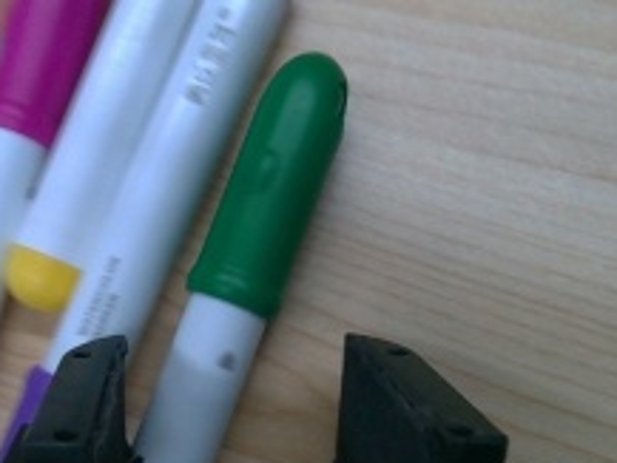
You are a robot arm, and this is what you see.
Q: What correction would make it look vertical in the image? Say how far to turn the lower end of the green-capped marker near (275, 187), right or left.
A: turn it right by 20 degrees
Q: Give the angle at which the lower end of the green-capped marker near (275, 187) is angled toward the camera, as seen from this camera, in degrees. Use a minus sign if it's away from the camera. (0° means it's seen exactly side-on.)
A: 16
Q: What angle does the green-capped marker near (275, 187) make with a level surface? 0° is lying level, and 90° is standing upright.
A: 3 degrees
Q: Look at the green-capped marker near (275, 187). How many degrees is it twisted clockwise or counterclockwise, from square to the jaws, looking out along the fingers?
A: clockwise by 20 degrees
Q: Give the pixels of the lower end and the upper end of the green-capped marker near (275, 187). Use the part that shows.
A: (232, 307) and (323, 54)
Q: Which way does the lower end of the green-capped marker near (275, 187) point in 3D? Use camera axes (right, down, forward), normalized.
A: (-0.32, 0.92, -0.21)
